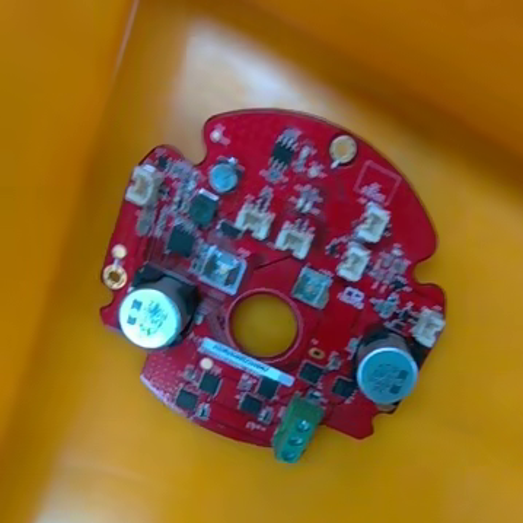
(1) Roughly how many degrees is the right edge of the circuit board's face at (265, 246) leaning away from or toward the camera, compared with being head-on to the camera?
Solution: 6 degrees toward
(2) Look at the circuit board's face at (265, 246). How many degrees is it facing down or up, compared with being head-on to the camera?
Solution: 8 degrees down
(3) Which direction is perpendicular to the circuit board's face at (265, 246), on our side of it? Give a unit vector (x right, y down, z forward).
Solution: x=-0.11, y=0.16, z=-0.98
